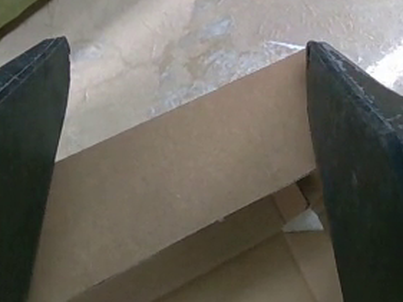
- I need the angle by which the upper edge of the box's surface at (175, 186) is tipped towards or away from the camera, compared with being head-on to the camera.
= away from the camera by 13°
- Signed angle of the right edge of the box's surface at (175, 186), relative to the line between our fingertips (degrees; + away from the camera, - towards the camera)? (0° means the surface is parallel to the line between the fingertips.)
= 1
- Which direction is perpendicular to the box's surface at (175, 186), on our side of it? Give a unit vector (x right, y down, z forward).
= (0.01, -0.28, -0.96)
